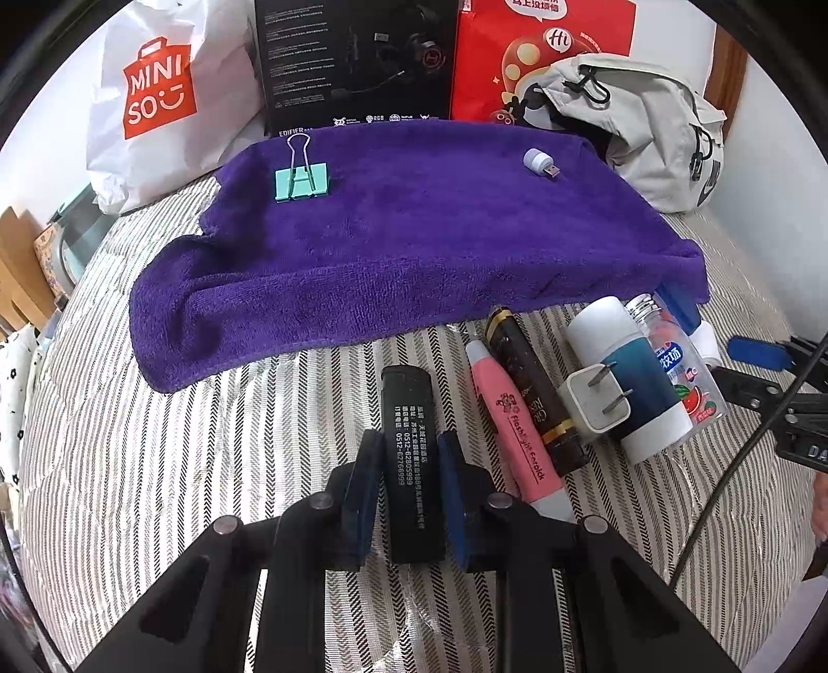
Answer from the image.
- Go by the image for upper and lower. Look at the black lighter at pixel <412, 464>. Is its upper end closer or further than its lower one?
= Further.
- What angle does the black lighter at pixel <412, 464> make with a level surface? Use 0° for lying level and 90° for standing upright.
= 2°.
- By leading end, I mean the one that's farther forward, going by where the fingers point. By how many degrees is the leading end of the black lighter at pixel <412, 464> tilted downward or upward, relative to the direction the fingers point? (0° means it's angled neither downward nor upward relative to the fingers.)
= 43° up.
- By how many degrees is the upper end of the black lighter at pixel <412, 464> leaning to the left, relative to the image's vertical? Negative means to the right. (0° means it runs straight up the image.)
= 3
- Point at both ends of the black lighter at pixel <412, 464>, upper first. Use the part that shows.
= <407, 364> and <418, 563>
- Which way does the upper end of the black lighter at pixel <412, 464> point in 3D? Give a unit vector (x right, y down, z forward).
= x=-0.06, y=-0.81, z=0.59
